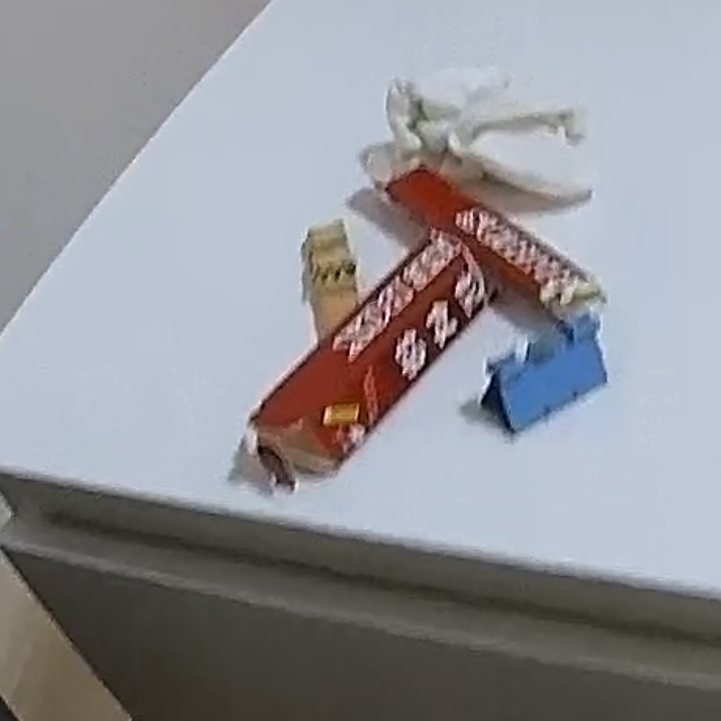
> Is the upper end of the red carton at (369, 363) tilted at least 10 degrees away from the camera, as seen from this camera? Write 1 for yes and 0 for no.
1
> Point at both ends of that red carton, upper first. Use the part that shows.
(474, 255) and (265, 472)
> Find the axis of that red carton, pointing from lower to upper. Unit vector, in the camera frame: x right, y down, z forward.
(0.60, -0.62, 0.50)
